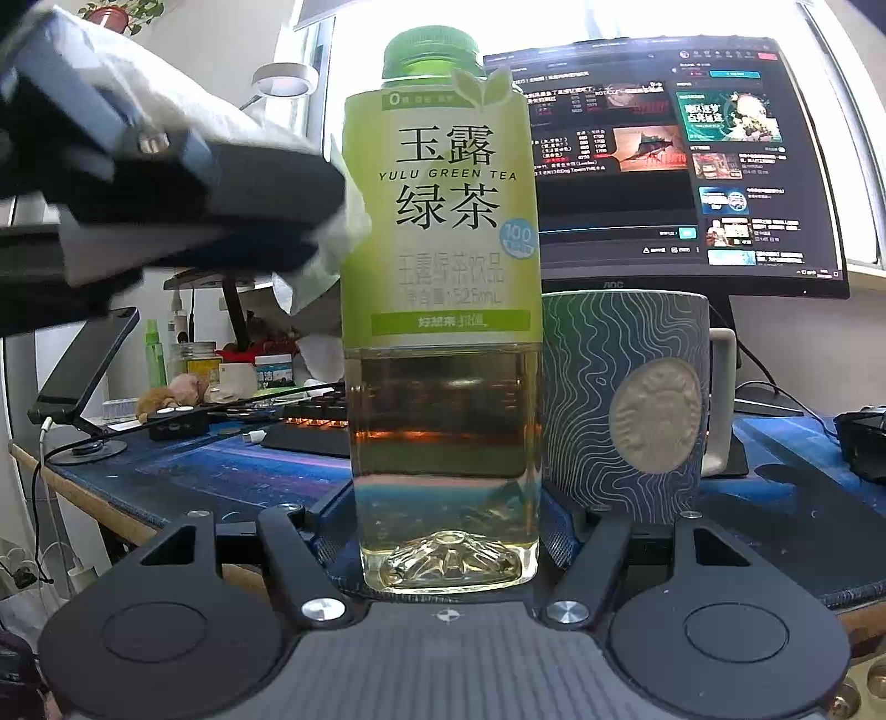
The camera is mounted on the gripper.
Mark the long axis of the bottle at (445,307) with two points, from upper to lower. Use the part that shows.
(441,26) and (448,593)
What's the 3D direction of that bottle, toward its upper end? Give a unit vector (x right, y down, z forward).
[-0.01, -1.00, 0.03]
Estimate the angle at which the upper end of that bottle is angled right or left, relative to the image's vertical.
Left by 1 degree.
